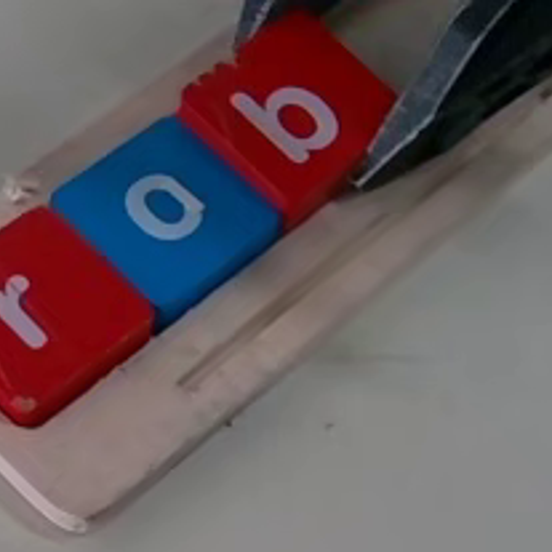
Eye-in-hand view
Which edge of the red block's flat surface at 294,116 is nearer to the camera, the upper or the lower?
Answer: lower
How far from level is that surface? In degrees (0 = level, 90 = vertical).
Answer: 4 degrees
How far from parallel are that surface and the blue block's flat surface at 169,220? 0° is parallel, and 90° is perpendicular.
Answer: 2 degrees
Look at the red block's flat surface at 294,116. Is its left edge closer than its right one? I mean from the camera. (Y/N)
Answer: Y
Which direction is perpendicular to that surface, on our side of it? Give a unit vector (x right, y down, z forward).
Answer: x=0.30, y=-0.56, z=-0.77
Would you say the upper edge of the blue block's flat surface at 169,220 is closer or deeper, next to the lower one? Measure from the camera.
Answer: deeper
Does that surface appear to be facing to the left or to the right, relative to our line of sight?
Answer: right
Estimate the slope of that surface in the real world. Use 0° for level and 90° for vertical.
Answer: 2 degrees
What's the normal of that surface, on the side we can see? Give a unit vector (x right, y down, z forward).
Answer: x=0.28, y=-0.54, z=-0.80
